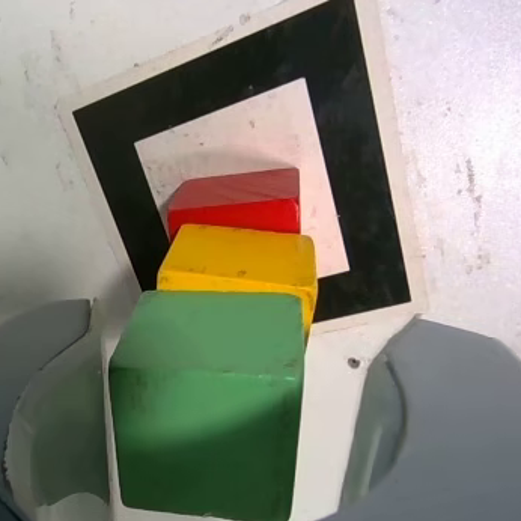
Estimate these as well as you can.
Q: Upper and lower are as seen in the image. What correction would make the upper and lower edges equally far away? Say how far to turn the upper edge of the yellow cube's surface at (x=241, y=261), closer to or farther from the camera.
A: Turn it closer to the camera by 66°
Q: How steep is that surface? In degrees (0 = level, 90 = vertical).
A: 88°
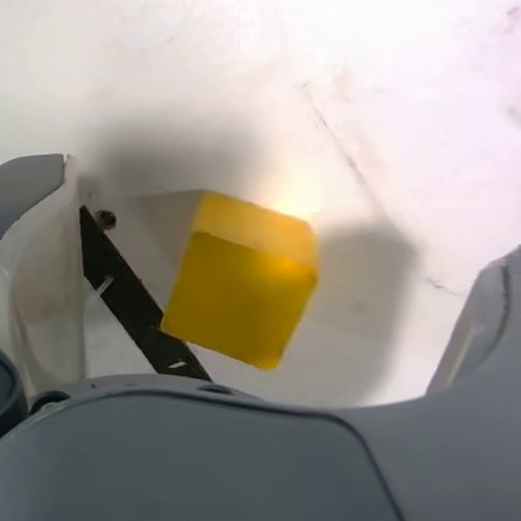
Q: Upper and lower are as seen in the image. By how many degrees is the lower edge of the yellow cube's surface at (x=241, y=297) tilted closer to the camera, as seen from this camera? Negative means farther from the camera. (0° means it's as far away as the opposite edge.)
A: -28
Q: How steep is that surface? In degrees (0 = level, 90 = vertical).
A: 2°
